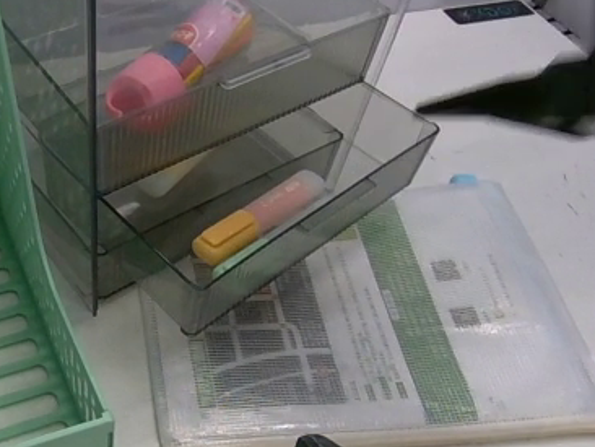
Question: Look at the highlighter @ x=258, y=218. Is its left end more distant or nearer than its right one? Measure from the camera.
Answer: Nearer

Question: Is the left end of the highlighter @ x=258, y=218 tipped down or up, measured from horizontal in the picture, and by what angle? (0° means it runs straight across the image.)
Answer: Down by 32 deg

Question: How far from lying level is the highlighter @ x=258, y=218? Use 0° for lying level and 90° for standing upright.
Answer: 2 deg

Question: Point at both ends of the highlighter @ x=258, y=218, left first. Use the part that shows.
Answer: x=196, y=256 and x=322, y=178

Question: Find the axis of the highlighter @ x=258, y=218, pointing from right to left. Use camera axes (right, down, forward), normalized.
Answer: x=-0.62, y=0.40, z=-0.68

